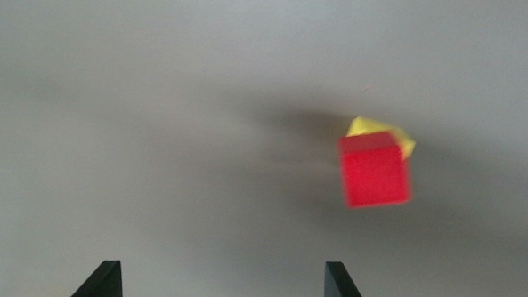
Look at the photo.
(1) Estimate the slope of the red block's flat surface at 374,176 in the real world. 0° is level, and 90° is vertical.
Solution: 2°.
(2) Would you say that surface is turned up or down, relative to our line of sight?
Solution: Down.
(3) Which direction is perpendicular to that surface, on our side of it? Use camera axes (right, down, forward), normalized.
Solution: [-0.15, 0.32, -0.93]
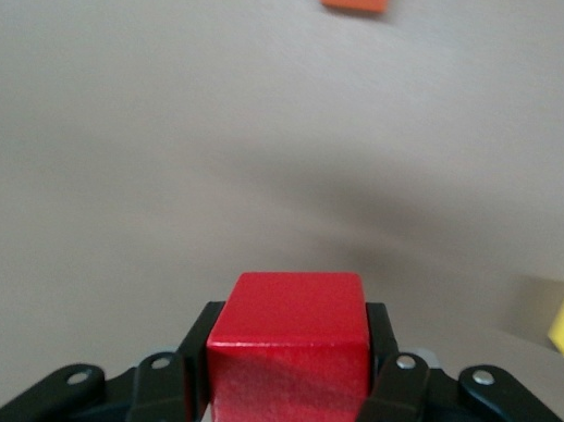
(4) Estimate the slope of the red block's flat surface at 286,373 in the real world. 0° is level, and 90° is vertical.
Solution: 6°.
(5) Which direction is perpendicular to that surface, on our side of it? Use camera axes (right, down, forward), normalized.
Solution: [-0.10, 0.29, -0.95]
